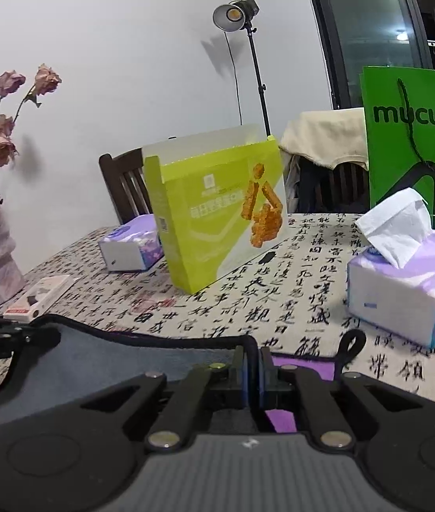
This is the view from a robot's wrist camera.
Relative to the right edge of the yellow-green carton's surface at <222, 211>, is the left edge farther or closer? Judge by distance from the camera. Closer.
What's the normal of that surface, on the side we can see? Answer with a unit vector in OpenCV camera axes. (0.63, 0.21, -0.74)
